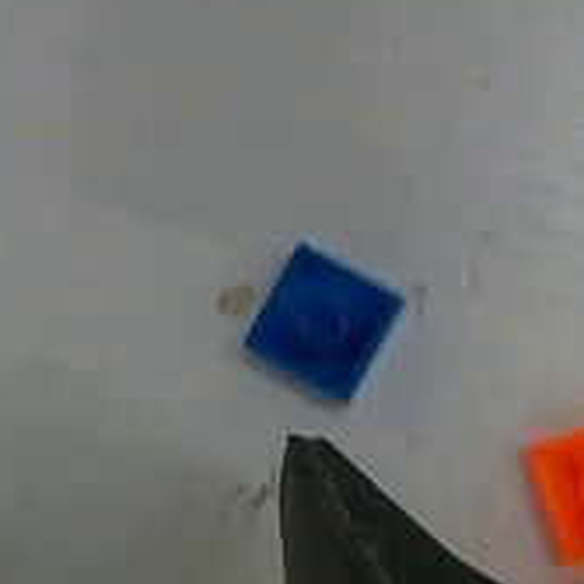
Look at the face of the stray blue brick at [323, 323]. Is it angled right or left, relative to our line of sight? Left
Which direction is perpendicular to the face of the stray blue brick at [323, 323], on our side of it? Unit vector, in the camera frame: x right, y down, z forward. x=-0.18, y=-0.07, z=-0.98
